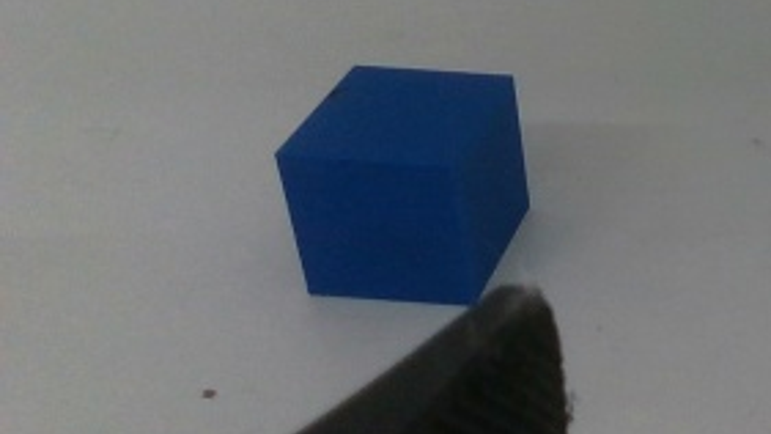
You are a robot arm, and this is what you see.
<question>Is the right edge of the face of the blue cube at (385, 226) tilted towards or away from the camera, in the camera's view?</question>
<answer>towards the camera</answer>
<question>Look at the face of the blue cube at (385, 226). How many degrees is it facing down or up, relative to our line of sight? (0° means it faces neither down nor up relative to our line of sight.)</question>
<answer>38° down</answer>
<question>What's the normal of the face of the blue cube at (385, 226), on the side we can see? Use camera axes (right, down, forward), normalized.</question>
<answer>x=-0.36, y=0.57, z=-0.74</answer>
